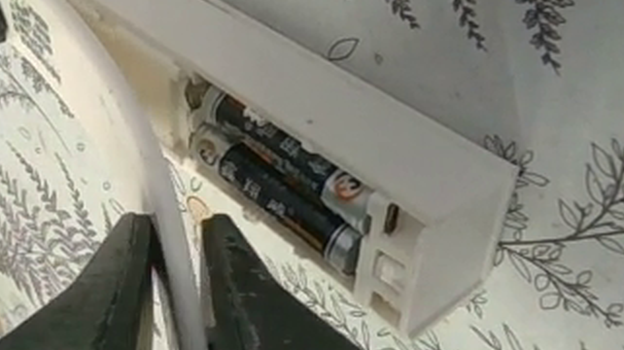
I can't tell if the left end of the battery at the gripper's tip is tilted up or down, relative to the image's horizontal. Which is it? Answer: up
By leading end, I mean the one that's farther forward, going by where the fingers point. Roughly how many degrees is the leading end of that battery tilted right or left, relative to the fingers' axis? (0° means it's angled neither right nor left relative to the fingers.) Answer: left by 38°
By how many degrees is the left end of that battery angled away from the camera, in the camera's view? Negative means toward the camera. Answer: 33
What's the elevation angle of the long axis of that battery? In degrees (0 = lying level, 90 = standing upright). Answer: 2°
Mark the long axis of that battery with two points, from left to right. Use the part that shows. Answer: (194, 132) and (361, 262)
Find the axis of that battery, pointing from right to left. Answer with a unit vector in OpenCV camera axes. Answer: [-0.69, -0.51, 0.51]
